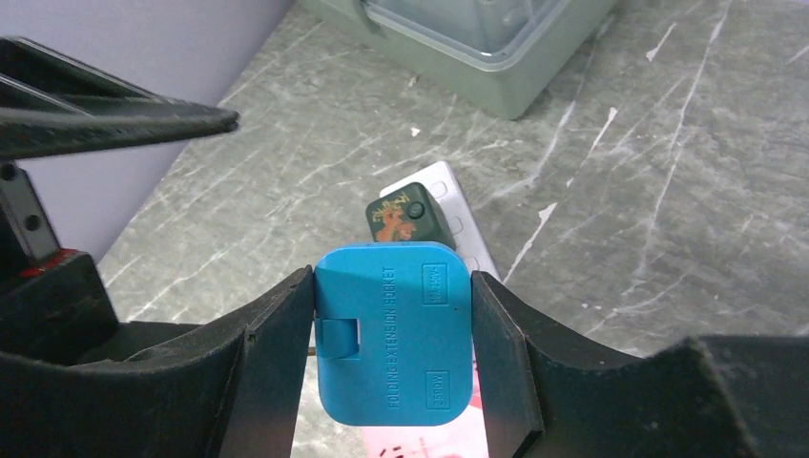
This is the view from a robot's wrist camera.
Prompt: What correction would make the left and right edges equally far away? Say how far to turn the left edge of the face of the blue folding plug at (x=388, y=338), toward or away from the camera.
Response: turn it toward the camera by 8°

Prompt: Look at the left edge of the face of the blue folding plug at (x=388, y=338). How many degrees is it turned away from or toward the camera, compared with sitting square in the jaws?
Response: away from the camera by 5°

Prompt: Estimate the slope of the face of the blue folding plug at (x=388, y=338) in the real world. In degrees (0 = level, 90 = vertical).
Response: 28°

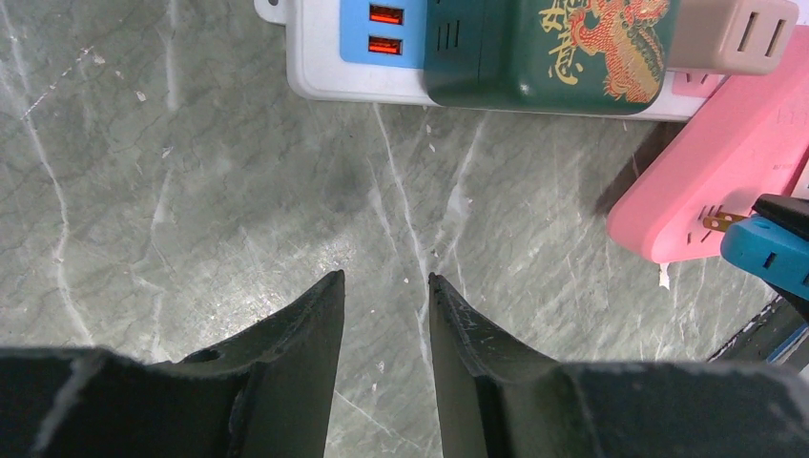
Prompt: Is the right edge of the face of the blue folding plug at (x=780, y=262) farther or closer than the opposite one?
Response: closer

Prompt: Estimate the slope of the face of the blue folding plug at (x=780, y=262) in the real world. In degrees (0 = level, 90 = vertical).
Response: 86°

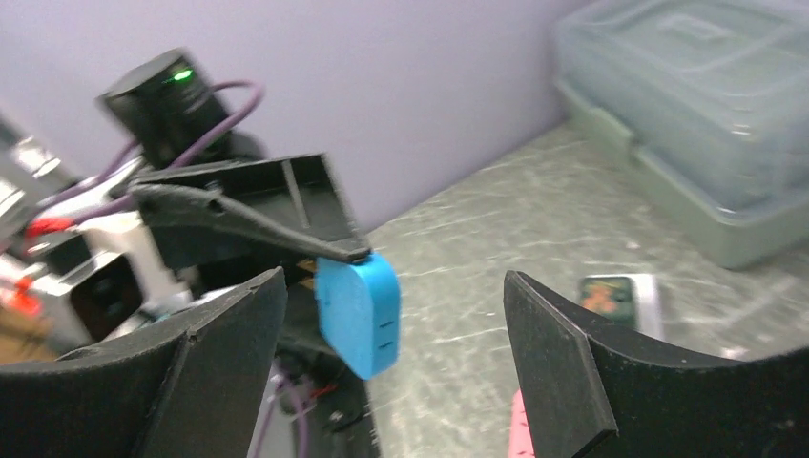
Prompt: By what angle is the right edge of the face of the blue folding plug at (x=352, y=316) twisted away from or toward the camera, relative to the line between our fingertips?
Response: toward the camera by 50°

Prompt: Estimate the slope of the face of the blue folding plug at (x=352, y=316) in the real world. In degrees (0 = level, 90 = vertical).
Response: 59°

